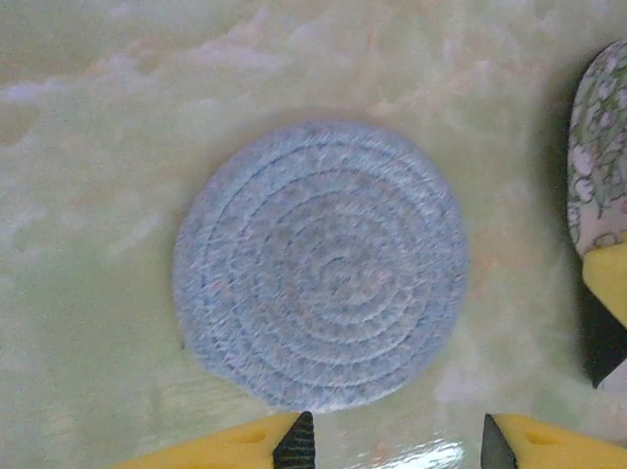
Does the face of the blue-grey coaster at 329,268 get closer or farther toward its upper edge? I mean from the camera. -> closer
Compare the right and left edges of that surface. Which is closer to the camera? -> left
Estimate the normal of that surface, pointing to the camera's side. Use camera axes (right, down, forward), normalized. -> x=0.30, y=0.08, z=-0.95
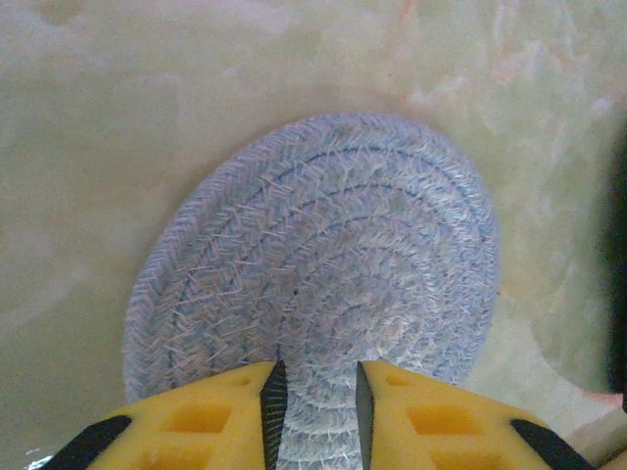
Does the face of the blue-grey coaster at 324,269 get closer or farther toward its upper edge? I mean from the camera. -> closer
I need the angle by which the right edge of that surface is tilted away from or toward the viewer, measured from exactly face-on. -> away by 31 deg
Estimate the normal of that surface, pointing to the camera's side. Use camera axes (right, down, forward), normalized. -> x=0.46, y=0.24, z=-0.85
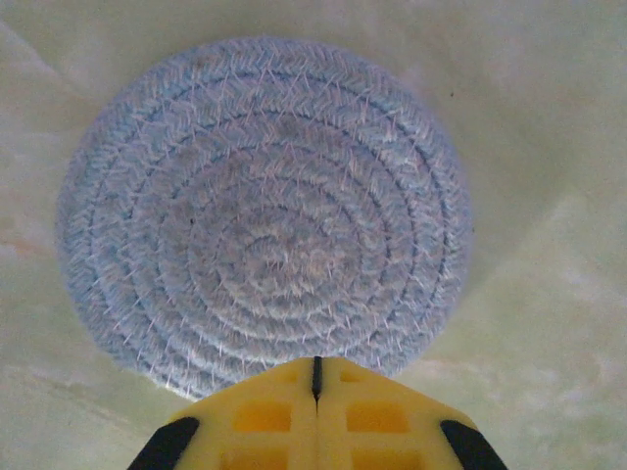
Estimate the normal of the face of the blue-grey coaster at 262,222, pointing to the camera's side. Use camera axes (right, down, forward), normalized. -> x=0.06, y=0.30, z=-0.95
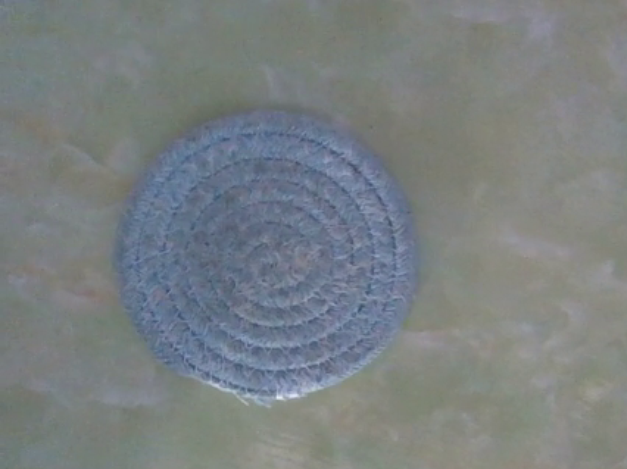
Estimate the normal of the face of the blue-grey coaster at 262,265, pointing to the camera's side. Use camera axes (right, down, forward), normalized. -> x=-0.16, y=-0.10, z=-0.98
